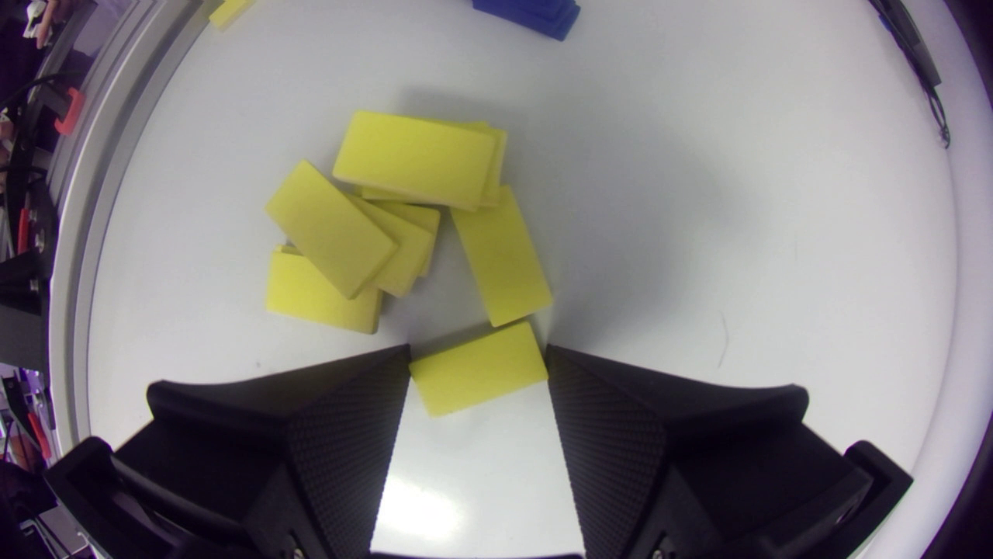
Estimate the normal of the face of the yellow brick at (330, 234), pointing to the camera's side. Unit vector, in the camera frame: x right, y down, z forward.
(0.05, -0.01, -1.00)
